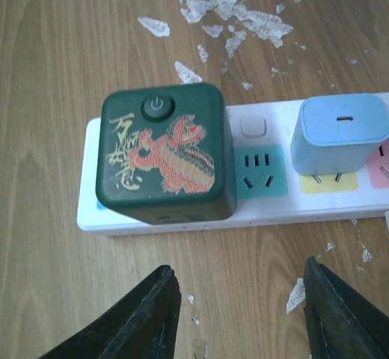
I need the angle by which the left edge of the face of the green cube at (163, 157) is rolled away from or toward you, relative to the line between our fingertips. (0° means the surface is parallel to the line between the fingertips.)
Away by 3 degrees.

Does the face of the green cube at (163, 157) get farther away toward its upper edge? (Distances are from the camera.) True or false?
True.

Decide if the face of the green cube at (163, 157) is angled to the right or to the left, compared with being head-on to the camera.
Left.

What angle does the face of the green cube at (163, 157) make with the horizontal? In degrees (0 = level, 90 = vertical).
1 degree.

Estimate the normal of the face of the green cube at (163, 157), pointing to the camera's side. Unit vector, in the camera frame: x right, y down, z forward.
(-0.21, -0.29, -0.93)

